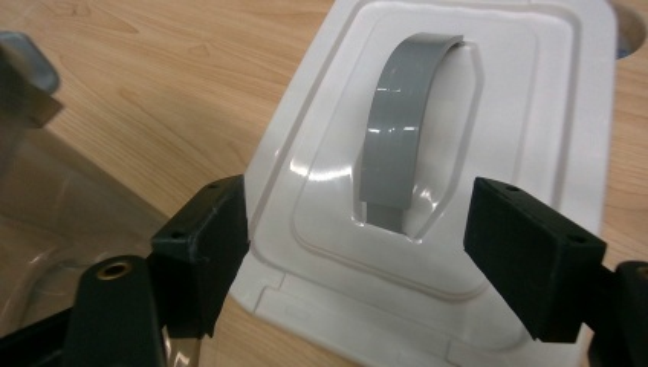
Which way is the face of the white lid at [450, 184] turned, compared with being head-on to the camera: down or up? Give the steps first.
Normal (right, down, forward): [-0.19, -0.40, -0.90]
Result: up
